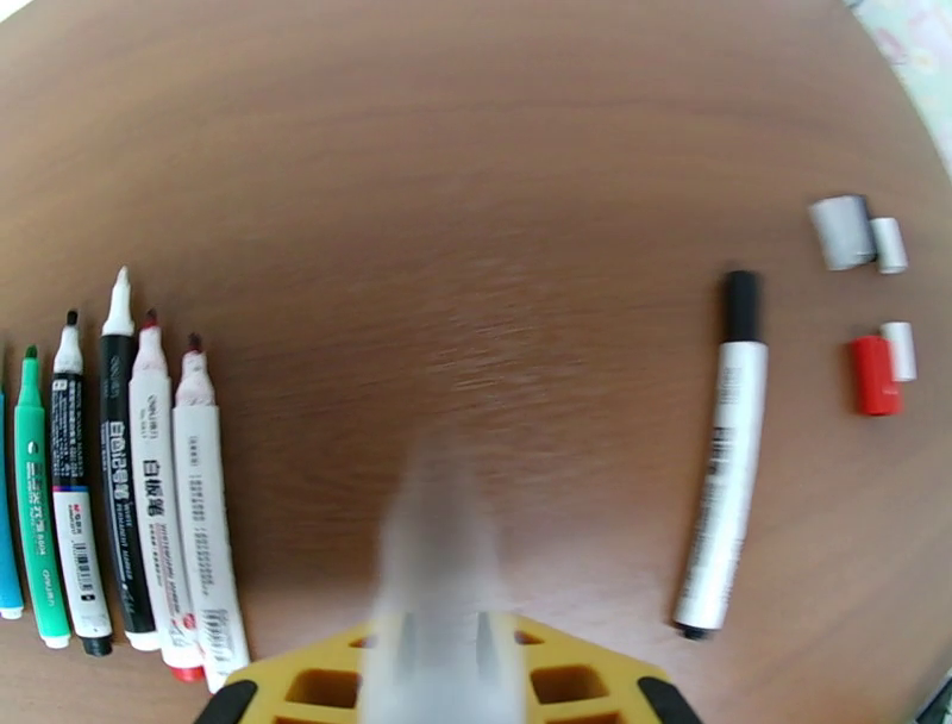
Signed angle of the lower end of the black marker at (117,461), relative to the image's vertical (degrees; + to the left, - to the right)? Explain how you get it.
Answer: Ends: lower (146,651); upper (123,267)
Result: -3
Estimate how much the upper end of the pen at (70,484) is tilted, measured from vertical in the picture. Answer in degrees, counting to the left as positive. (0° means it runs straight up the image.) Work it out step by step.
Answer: Ends: upper (72,310); lower (100,655)
Result: 5
